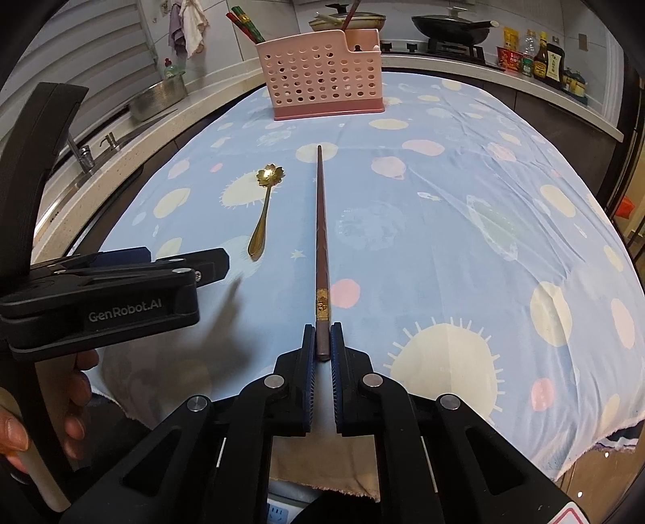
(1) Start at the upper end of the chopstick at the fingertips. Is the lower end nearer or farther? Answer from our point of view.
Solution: Nearer.
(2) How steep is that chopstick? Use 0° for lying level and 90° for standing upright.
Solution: 1 degree.
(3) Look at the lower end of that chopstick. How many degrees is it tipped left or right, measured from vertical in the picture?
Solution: 1 degree right.
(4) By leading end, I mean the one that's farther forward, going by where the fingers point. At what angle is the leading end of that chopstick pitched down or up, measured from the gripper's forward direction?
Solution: 38 degrees up.
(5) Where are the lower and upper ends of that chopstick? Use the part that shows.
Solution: (324, 361) and (319, 145)
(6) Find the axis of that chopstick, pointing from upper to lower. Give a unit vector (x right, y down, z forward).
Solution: (0.02, 0.78, -0.63)
